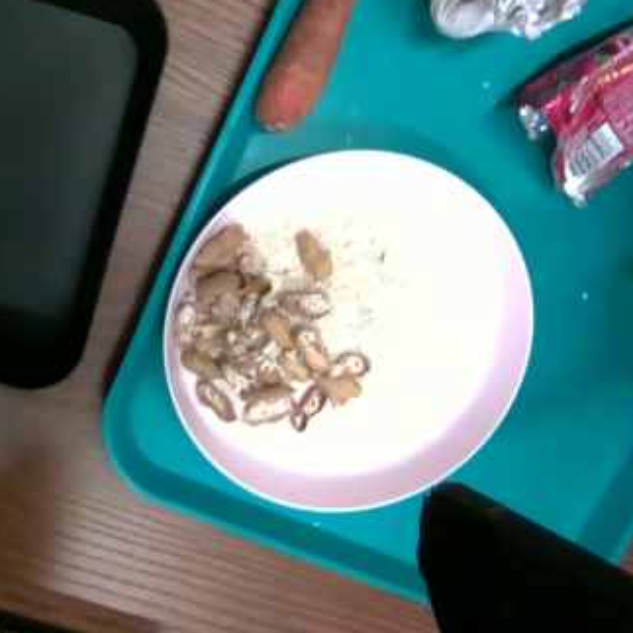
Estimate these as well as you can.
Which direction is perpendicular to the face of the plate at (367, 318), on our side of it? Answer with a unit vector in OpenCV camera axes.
x=0.34, y=0.25, z=-0.91
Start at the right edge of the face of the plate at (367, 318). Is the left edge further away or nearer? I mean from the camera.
nearer
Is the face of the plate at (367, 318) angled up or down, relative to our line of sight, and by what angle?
16 degrees down
